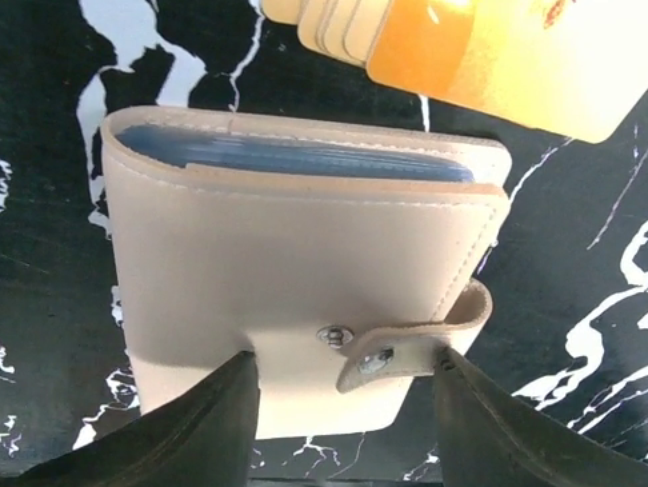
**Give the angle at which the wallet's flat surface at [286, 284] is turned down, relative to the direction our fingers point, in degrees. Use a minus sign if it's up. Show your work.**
Normal (right, down, forward): [0.05, 0.72, -0.69]
Fingers: [0.02, -0.72, 0.70]
Result: 1

